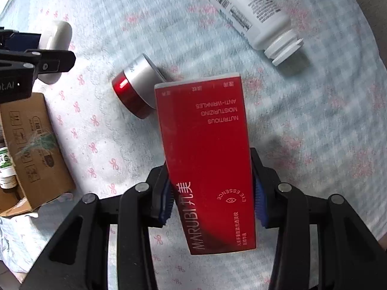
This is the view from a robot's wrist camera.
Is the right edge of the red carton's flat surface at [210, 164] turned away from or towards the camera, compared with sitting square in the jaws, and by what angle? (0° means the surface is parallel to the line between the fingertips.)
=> 3° towards.
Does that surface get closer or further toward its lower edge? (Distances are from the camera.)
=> Further.
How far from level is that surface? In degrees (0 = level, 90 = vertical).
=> 1°.
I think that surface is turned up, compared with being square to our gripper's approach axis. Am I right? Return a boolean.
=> True
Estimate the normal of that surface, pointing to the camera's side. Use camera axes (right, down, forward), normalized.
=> [-0.15, 0.22, -0.96]
